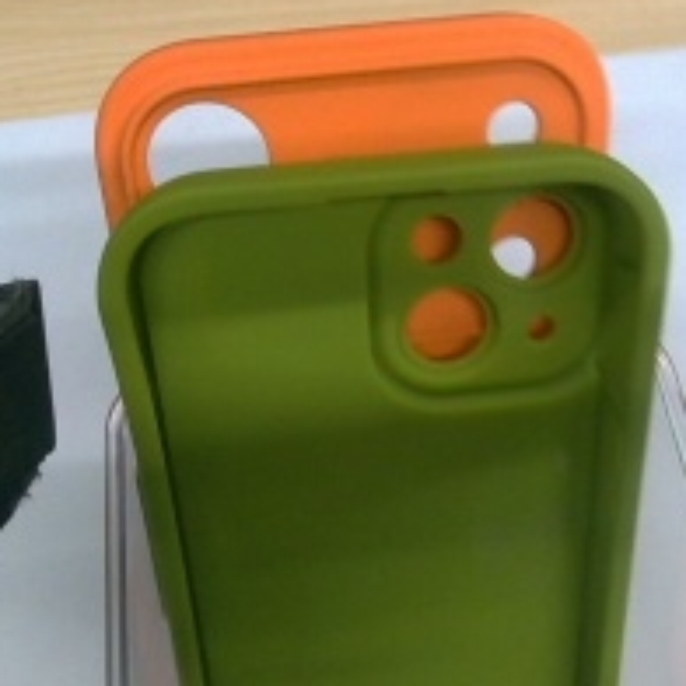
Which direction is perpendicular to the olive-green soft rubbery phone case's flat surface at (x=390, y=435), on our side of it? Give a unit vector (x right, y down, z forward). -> [0.08, 0.42, -0.90]
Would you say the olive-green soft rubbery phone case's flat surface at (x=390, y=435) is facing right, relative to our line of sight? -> Yes.
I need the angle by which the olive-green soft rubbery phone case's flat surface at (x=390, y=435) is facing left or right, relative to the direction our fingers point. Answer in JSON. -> {"direction": "right", "degrees": 4}
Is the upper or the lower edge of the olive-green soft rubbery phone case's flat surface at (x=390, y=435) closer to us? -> Upper.
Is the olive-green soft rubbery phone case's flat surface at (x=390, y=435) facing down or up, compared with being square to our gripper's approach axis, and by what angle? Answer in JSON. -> {"direction": "down", "degrees": 1}
